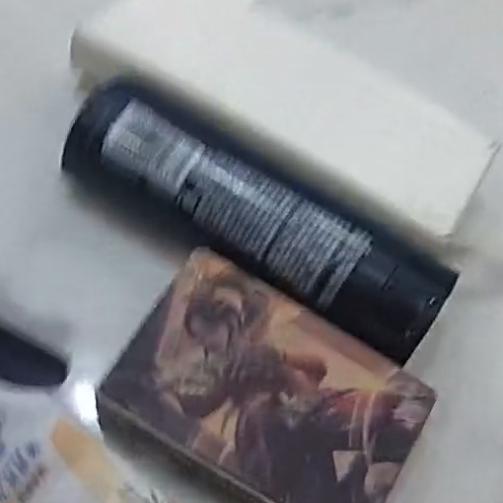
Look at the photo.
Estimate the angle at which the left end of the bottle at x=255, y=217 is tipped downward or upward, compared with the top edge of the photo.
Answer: upward by 31 degrees
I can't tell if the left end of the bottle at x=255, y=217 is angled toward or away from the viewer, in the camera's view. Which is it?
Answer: away from the viewer
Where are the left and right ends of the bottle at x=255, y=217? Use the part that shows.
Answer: x=76, y=115 and x=430, y=326
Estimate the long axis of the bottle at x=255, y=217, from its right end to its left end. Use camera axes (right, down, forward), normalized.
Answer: [-0.84, -0.51, 0.18]
